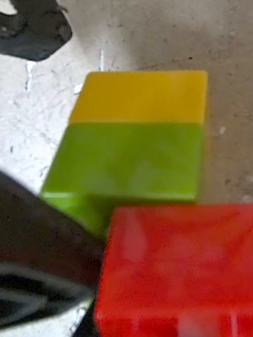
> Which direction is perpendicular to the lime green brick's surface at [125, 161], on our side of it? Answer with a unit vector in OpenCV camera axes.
x=-0.12, y=-0.62, z=-0.78
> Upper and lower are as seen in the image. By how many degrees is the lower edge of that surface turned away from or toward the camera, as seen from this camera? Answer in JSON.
{"direction": "toward", "degrees": 39}
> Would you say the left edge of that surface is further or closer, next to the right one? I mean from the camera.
Further.
